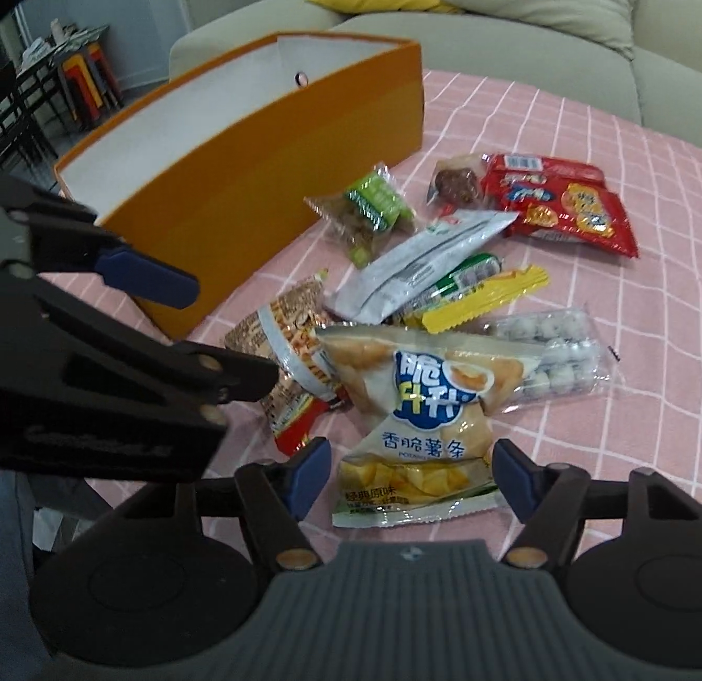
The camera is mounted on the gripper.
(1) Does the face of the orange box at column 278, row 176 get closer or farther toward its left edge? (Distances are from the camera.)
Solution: closer
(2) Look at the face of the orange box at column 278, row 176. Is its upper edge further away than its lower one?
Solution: no
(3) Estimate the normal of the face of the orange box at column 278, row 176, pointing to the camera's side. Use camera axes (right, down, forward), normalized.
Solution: [0.72, 0.51, -0.47]
